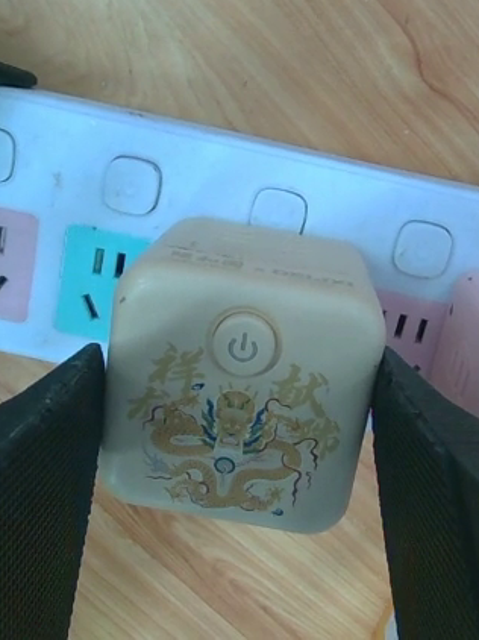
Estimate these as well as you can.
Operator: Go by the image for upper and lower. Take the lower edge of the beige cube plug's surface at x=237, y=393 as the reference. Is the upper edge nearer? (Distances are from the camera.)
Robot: Yep.
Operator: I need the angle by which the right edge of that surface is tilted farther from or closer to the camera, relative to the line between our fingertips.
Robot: Closer by 1 deg.
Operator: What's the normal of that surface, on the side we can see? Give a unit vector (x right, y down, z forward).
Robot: [-0.07, 0.28, -0.96]
